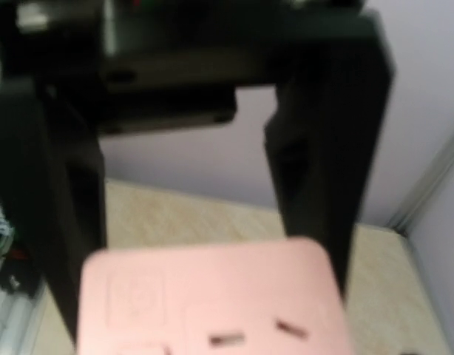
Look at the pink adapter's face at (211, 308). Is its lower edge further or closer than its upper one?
closer
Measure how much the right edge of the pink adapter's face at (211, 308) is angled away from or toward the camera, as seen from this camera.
2° away
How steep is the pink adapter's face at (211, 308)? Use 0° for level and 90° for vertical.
18°
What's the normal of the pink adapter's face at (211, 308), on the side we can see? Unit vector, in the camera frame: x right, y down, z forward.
(0.07, -0.60, -0.80)
